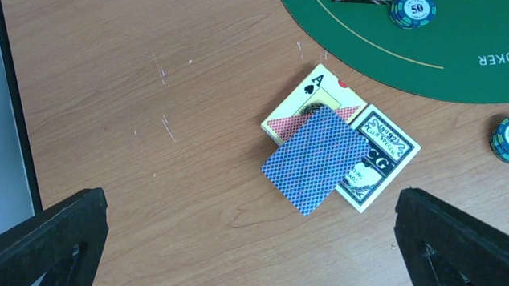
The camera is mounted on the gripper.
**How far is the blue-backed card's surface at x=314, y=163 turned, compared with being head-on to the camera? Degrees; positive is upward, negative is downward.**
0

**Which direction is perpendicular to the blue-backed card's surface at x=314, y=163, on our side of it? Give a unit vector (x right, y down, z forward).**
x=-0.07, y=-0.06, z=-1.00

